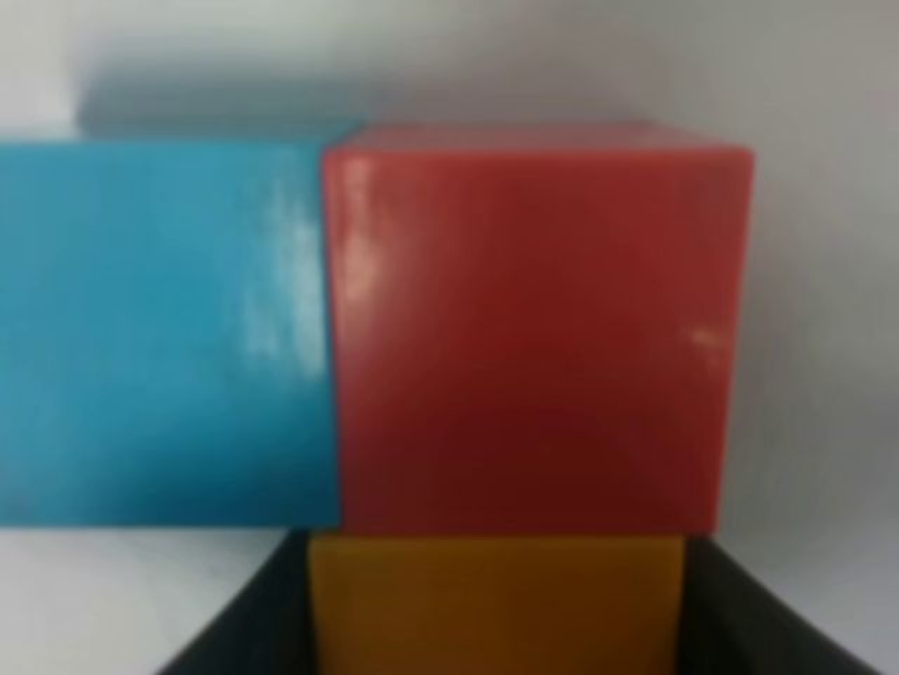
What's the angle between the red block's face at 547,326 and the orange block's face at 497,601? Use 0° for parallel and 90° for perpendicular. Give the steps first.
Normal (right, down, forward): x=0.00, y=0.31, z=-0.95
Other normal: x=-0.01, y=0.28, z=-0.96
Result: 2°

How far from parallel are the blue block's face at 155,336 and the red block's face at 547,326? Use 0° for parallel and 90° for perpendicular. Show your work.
Normal (right, down, forward): x=-0.02, y=0.28, z=-0.96
Other normal: x=0.00, y=0.31, z=-0.95
Result: 3°

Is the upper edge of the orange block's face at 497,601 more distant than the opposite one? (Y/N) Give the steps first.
Normal (right, down, forward): x=-0.01, y=0.28, z=-0.96
Result: N

